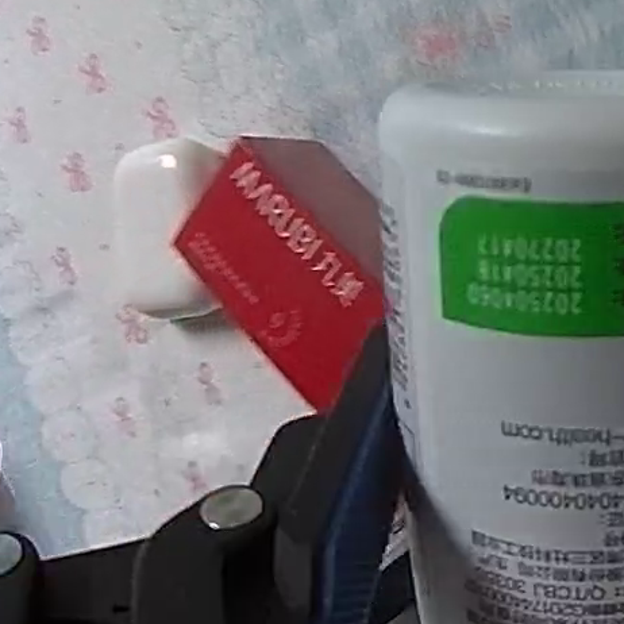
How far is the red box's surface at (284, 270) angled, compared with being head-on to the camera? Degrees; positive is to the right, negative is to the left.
-36
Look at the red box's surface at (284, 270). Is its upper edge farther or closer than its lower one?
closer
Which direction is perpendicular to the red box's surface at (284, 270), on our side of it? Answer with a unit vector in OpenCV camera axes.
x=-0.56, y=0.17, z=-0.81
